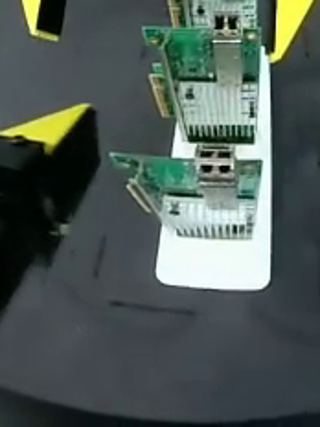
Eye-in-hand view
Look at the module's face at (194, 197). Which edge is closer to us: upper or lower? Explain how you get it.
Normal (right, down, forward): [-0.09, 0.94, -0.32]
Result: Upper

